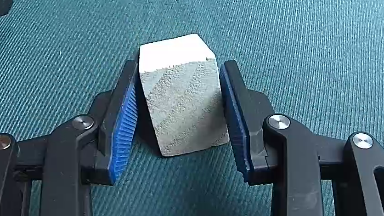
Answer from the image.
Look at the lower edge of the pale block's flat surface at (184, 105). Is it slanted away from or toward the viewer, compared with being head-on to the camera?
Away from the viewer
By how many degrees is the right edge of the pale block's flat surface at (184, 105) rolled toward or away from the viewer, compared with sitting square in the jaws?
Away from the viewer by 8 deg
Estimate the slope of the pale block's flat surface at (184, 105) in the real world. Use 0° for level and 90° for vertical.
38 deg
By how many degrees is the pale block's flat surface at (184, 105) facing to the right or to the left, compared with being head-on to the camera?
To the right by 9 deg
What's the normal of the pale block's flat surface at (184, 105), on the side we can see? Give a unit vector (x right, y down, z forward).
x=0.18, y=0.33, z=-0.93
